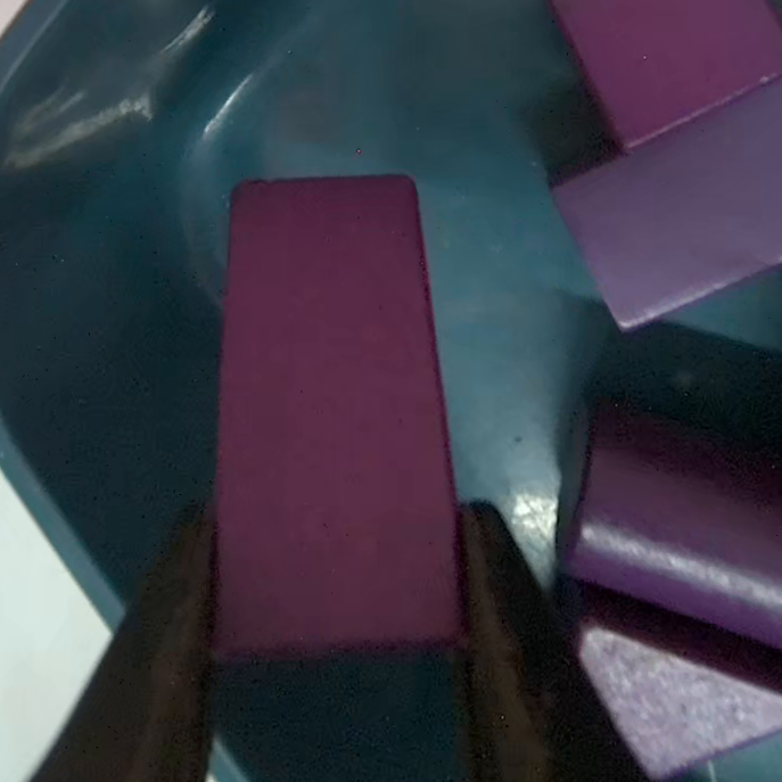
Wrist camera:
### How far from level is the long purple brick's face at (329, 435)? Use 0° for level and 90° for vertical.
44 deg.

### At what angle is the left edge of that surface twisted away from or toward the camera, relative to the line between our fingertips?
Away from the camera by 6 deg.

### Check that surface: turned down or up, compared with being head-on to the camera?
Up.

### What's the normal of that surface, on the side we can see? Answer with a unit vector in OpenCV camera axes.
(-0.04, -0.33, -0.94)

